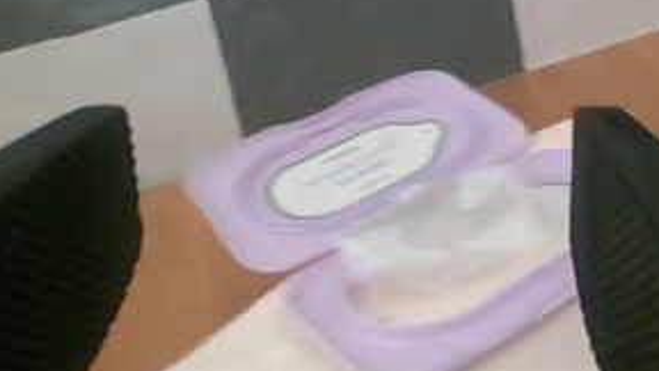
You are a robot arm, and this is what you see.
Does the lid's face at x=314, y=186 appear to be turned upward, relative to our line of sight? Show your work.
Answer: Normal (right, down, forward): (-0.08, -0.81, -0.59)
Result: yes
